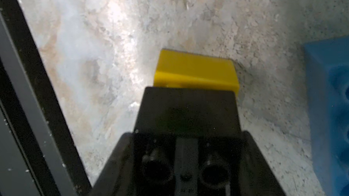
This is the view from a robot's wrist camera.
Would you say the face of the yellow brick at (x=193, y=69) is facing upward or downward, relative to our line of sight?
Up.

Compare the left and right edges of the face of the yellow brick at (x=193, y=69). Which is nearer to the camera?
Left.

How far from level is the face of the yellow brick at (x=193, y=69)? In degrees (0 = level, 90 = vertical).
87 deg.

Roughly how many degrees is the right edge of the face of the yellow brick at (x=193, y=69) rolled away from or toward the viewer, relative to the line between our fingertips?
Away by 7 deg.

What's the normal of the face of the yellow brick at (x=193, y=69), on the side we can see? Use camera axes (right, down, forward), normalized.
[0.11, -0.76, -0.64]

